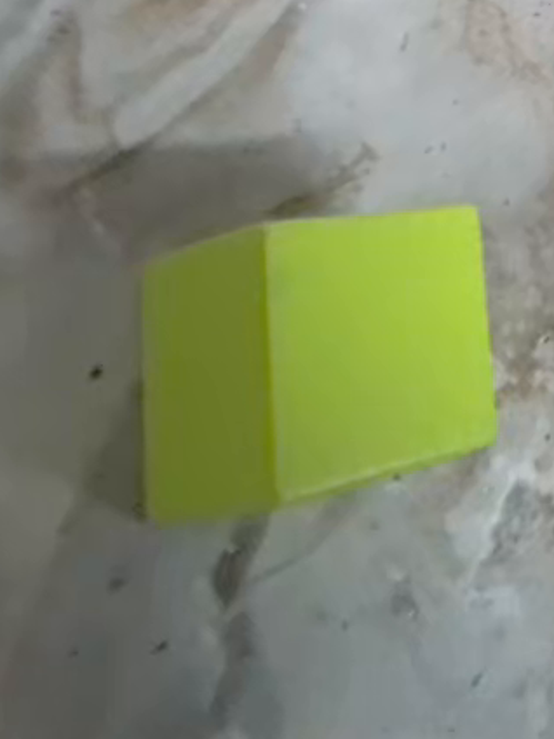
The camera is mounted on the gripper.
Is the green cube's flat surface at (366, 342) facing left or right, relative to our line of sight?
Right
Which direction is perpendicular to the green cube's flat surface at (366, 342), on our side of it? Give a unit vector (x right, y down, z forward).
x=0.48, y=-0.08, z=-0.87
